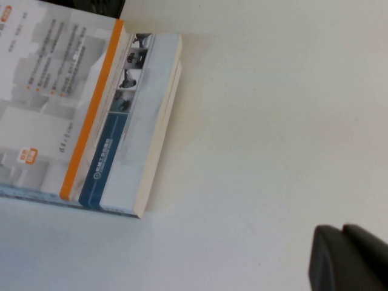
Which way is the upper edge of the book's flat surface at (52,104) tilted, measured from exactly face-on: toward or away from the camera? away
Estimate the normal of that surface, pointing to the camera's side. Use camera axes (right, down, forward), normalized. [0.10, -0.24, -0.97]
